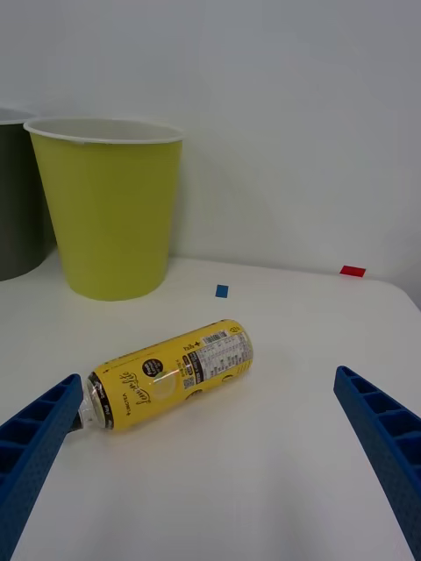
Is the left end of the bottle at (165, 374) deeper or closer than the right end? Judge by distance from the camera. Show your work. Ends: left (73, 415); right (248, 337)
Axis, right to left (right, down, forward): (-0.82, 0.26, -0.52)
Result: closer
